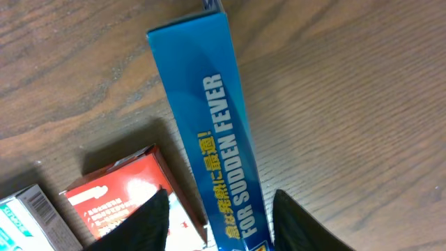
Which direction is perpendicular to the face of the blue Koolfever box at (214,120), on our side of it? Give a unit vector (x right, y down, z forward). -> x=0.09, y=0.22, z=-0.97
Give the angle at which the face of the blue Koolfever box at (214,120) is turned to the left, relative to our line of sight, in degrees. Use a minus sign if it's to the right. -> -3
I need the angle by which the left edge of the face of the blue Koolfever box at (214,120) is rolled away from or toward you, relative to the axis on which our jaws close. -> 5° toward
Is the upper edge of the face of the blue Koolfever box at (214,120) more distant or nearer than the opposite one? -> nearer
